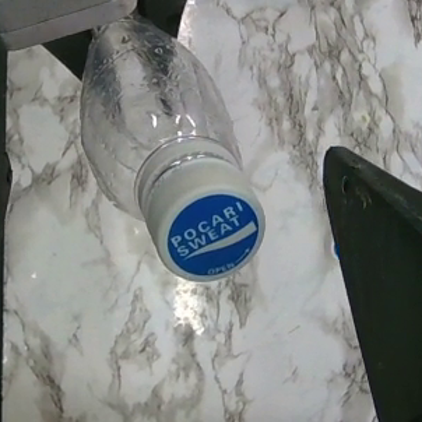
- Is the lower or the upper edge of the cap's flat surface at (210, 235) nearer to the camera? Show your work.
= Normal (right, down, forward): (0.27, 0.52, -0.81)
Result: Upper.
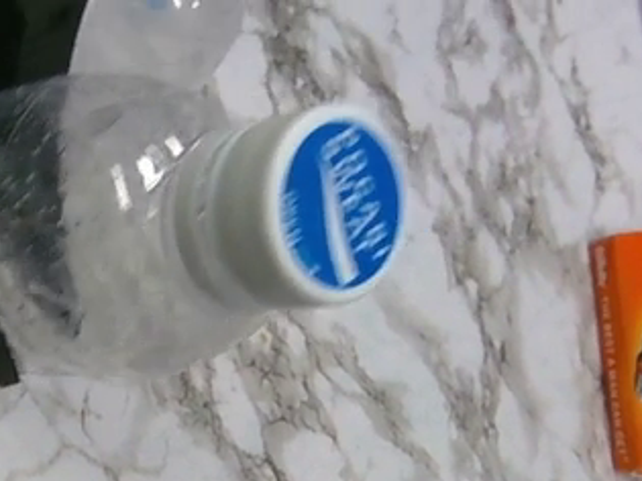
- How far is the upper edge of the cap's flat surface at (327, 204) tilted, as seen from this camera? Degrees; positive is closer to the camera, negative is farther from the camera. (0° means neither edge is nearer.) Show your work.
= Normal (right, down, forward): (0.64, -0.07, -0.77)
Result: -8
